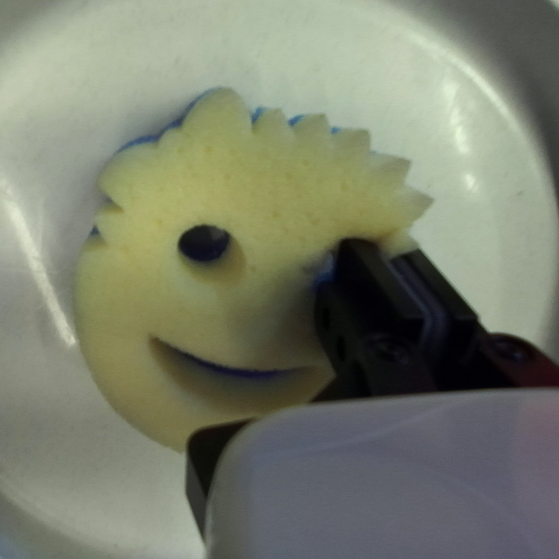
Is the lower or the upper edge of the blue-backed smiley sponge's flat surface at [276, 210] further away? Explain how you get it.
Normal (right, down, forward): x=0.13, y=0.36, z=-0.92
Result: Lower.
